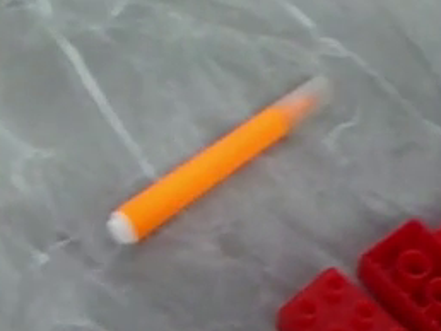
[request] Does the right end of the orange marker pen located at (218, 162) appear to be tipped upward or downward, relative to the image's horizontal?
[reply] Up.
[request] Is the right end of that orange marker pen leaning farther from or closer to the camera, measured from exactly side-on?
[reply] Farther.
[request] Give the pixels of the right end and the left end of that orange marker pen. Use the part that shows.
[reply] (329, 86) and (112, 238)
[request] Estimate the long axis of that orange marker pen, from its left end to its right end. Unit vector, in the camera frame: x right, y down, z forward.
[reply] [0.75, -0.51, 0.43]
